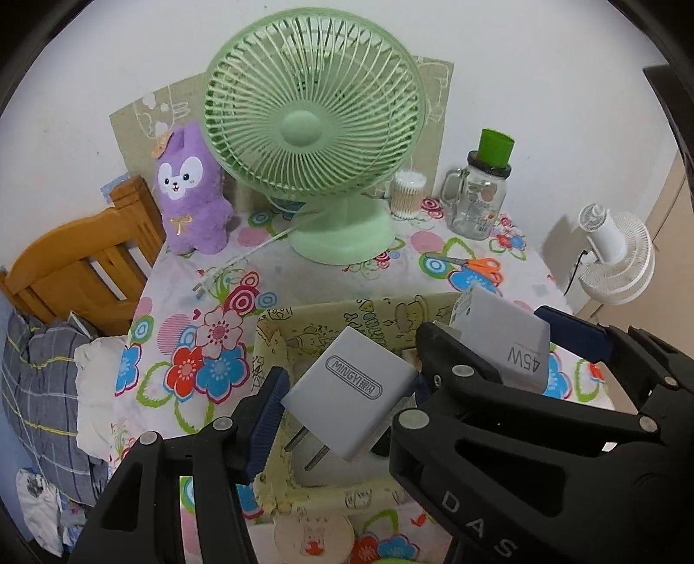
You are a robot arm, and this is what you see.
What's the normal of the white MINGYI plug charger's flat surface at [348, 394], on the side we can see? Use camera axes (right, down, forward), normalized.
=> x=-0.22, y=-0.61, z=-0.76
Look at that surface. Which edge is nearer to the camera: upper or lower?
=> Lower
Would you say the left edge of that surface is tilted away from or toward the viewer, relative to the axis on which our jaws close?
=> Away
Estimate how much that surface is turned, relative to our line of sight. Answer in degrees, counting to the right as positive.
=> -13
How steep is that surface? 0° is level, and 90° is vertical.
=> 12 degrees
